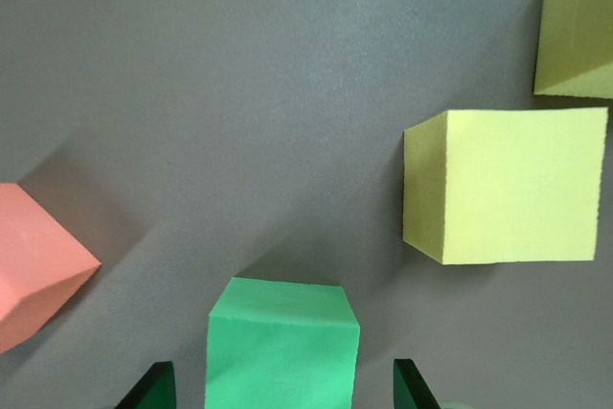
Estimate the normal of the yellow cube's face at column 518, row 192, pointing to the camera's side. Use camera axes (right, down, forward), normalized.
(0.01, 0.06, -1.00)
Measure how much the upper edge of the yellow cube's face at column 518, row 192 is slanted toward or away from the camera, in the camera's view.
toward the camera by 3°
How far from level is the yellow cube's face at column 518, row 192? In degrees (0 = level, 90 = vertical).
1°
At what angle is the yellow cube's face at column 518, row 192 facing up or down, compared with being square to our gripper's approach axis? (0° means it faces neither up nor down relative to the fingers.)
down by 1°
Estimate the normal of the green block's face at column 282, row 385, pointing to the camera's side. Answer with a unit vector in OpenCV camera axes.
(0.03, 0.03, -1.00)
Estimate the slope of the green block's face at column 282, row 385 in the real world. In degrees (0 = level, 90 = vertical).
2°
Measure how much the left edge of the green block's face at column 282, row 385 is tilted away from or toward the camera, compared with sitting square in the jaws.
toward the camera by 2°
